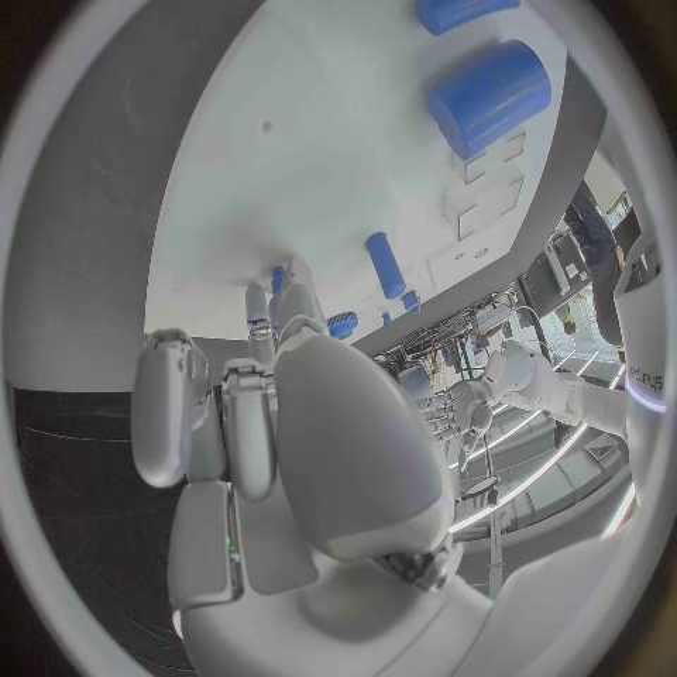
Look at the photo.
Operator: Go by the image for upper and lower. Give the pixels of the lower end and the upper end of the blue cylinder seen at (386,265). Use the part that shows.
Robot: (399,296) and (373,235)
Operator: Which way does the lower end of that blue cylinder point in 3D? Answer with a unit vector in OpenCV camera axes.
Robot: x=0.31, y=0.91, z=-0.29
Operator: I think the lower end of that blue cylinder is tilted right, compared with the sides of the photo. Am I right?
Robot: Yes.
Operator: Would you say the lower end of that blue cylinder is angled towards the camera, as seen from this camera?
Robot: Yes.
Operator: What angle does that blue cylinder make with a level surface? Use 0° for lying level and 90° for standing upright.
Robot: 87 degrees.
